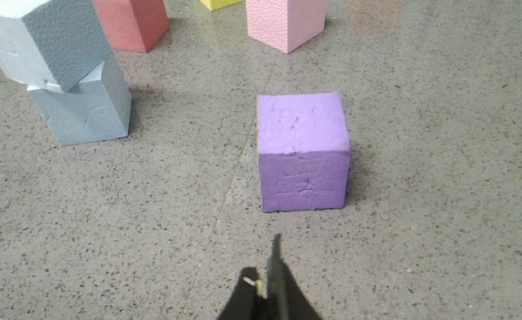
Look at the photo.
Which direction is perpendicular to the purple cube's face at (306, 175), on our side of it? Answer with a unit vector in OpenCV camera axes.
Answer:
[0.03, 0.69, -0.72]
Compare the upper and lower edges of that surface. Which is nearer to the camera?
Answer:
the upper edge
